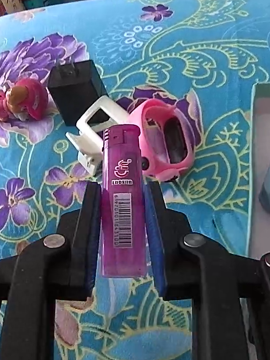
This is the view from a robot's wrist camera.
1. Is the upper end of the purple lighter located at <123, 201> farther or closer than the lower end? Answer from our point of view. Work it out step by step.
Ends: upper <121, 124>; lower <124, 277>
Axis, lower to upper (right, down, forward): [-0.04, -0.90, 0.44]
Result: farther
